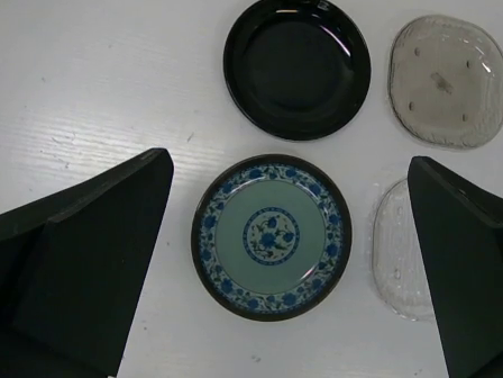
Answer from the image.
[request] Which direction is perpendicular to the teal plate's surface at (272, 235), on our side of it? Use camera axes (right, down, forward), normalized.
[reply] x=0.12, y=0.03, z=-0.99
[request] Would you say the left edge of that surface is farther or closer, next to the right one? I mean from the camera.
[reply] Closer.
